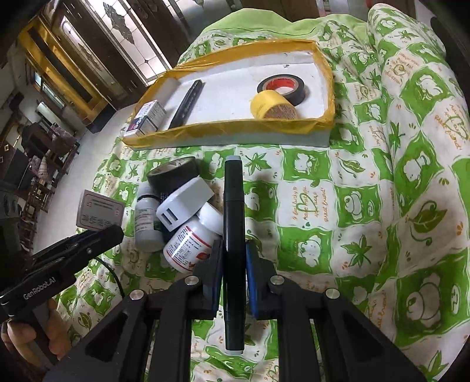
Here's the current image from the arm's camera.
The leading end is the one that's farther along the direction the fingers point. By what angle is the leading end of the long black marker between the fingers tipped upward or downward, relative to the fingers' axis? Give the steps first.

Ends: upper (x=232, y=155); lower (x=236, y=352)
Axis, lower to upper (right, down, forward): (-0.02, -0.94, 0.34)
Fingers: (0.00, -0.22, 0.98)
Result: 58° upward

